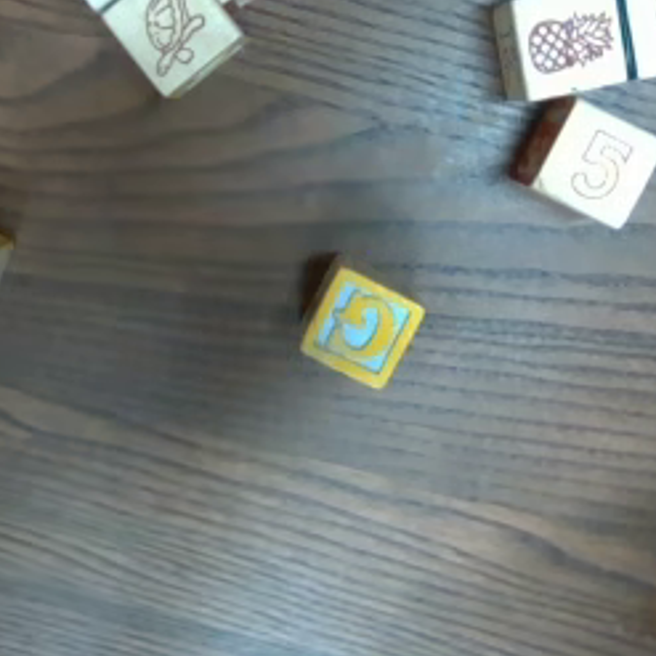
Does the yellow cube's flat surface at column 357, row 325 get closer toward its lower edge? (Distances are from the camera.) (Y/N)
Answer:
N
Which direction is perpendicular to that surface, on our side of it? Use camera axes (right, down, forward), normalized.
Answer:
(0.00, 0.25, -0.97)
